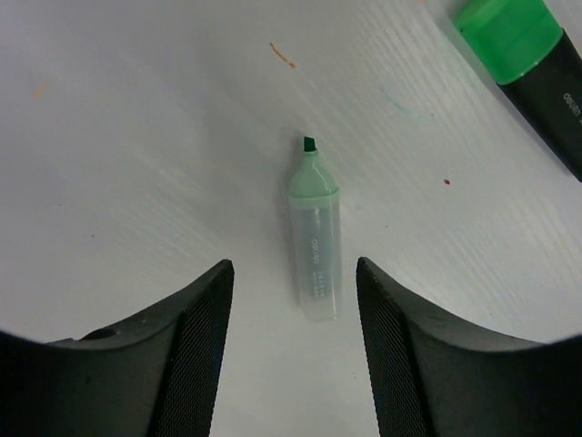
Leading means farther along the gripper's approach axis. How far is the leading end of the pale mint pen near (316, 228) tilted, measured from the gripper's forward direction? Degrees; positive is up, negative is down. 69
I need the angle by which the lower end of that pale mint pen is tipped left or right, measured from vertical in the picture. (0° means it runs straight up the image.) 5° right
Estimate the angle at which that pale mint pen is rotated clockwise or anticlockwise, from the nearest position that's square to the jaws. 6° anticlockwise
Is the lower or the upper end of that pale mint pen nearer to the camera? upper
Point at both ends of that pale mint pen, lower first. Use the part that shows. (324, 320) and (308, 137)
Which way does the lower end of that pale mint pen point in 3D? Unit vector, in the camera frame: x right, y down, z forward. (0.11, 0.87, 0.49)
